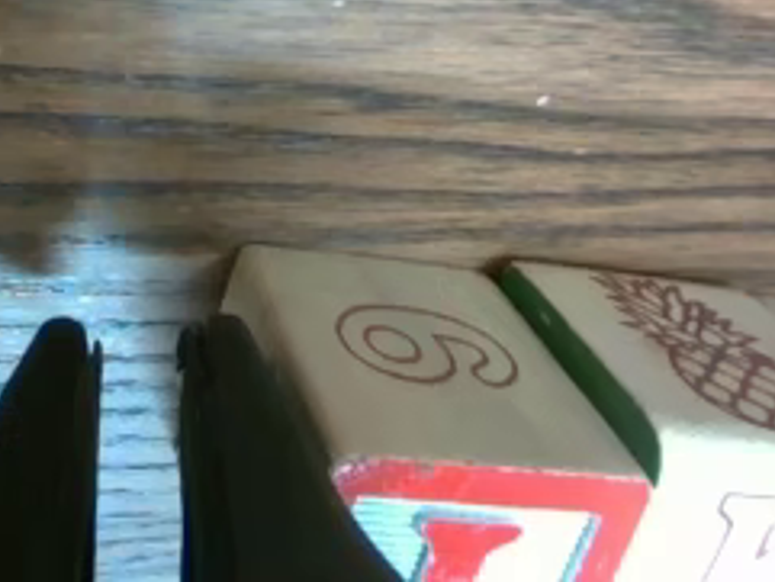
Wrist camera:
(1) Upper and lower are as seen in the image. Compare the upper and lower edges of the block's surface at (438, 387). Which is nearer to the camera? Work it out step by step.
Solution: Normal (right, down, forward): [0.36, -0.77, -0.53]
Result: the lower edge
